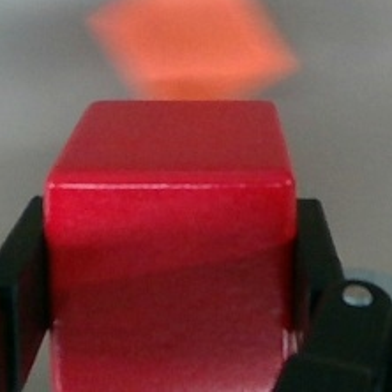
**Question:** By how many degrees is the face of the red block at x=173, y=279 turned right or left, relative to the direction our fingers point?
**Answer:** 2° left

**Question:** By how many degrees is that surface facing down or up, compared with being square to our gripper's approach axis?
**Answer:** 3° down

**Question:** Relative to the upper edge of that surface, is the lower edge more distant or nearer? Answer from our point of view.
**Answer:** more distant

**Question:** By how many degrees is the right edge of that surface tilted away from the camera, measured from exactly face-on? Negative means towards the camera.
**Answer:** -6

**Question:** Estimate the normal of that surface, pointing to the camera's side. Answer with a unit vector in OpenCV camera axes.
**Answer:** [-0.06, 0.43, -0.90]

